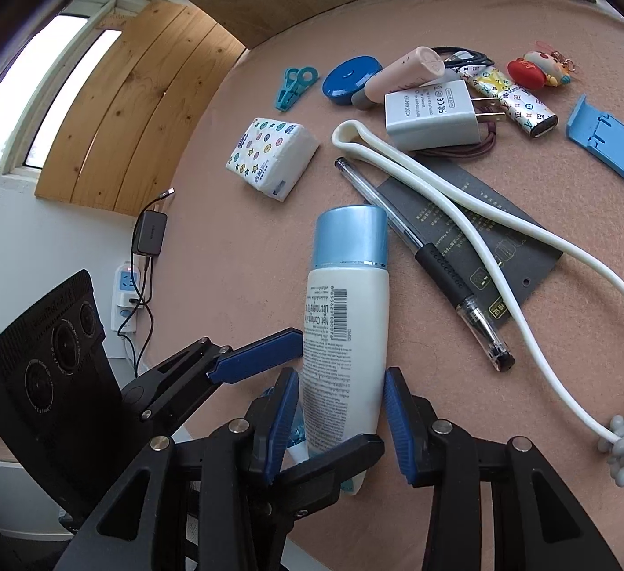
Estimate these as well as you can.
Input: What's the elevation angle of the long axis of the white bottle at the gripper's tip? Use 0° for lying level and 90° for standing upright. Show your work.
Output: Ends: upper (349,203); lower (339,461)
Axis, lower to upper (right, down, forward): [0.04, -1.00, 0.08]
Up: [-0.64, -0.14, -0.76]
Result: 3°.
